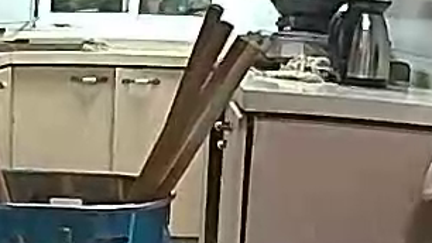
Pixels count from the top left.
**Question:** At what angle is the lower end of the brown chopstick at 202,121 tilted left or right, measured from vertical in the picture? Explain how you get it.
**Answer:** Ends: lower 149,208; upper 255,34
Result: left by 31°

